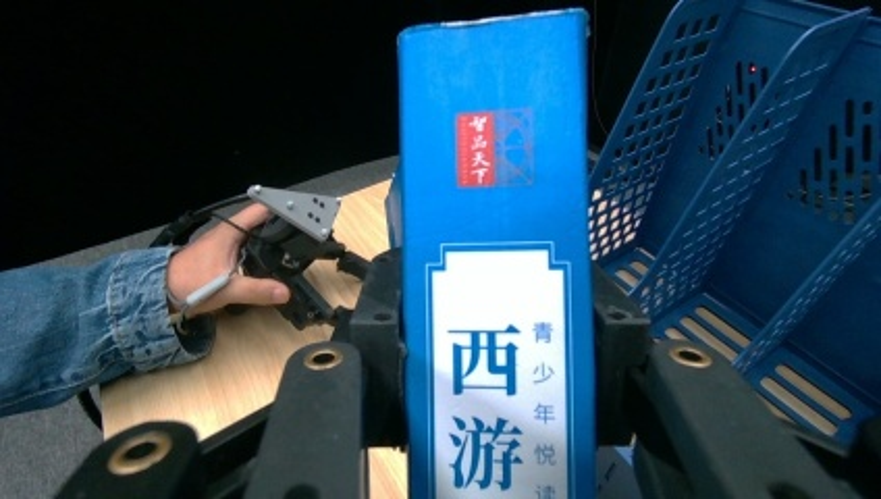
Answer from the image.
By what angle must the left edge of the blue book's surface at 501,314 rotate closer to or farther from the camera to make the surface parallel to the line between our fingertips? Turn it closer to the camera by 6 degrees
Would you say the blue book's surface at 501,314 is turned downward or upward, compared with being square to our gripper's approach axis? Upward
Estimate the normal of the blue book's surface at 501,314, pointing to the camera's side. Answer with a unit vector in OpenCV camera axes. [-0.10, -0.02, -0.99]
